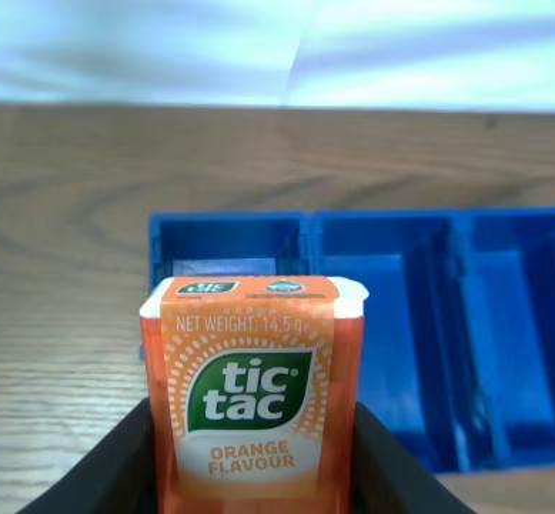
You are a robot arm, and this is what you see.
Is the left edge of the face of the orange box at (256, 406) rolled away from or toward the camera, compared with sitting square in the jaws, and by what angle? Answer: toward the camera by 2°
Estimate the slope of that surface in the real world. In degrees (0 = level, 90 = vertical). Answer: 27°
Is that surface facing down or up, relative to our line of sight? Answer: down
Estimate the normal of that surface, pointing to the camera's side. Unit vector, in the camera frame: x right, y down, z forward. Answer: (0.04, 0.17, -0.98)
